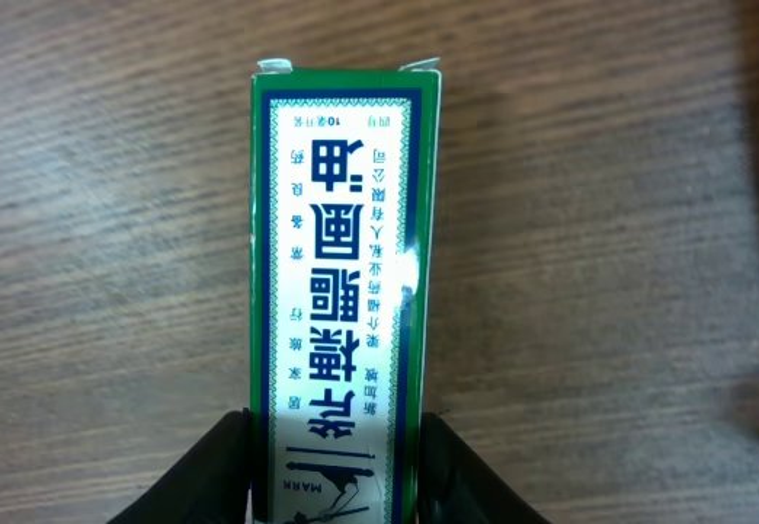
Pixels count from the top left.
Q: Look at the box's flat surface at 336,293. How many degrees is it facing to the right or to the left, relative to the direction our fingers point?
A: To the left by 5 deg.
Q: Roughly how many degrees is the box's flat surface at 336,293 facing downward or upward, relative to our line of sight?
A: Downward by 10 deg.
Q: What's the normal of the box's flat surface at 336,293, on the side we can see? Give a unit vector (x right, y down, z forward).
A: [0.01, 0.10, -0.99]
